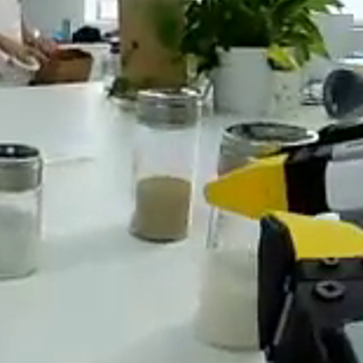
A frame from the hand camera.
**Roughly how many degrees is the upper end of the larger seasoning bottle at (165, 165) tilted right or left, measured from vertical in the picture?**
5 degrees right

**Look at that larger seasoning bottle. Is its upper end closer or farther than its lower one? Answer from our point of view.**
closer

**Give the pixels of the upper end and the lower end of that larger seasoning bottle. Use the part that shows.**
(171, 89) and (157, 240)

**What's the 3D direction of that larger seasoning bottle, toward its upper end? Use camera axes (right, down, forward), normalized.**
x=0.08, y=-0.94, z=-0.34

